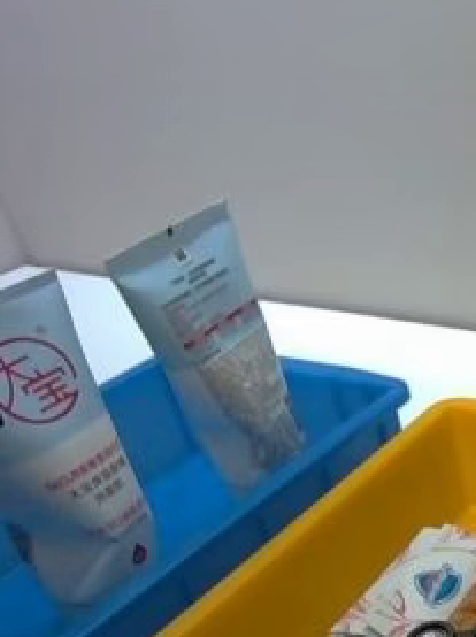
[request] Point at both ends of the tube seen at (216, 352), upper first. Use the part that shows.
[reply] (160, 213) and (269, 481)
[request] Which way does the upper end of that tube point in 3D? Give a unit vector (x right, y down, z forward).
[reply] (-0.29, -0.92, -0.26)
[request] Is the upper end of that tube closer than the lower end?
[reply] yes
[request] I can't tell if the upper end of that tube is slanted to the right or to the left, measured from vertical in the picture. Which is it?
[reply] to the left
